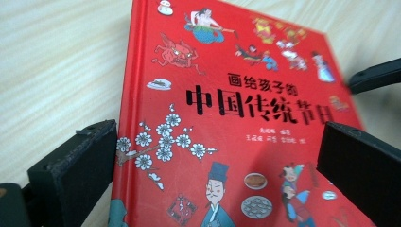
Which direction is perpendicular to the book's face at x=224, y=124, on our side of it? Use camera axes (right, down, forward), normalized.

[0.33, -0.40, -0.86]

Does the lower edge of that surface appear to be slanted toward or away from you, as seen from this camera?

Toward.

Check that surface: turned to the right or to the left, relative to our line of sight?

Right.

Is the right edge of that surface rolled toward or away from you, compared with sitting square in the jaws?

Away.

